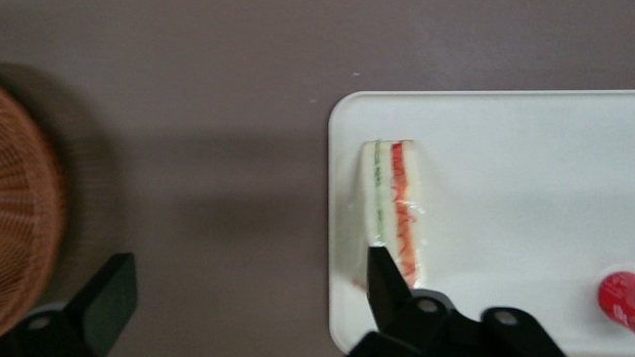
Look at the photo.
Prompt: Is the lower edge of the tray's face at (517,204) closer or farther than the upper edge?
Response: farther

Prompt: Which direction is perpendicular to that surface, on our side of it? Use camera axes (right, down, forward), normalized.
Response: (-0.03, 0.19, -0.98)

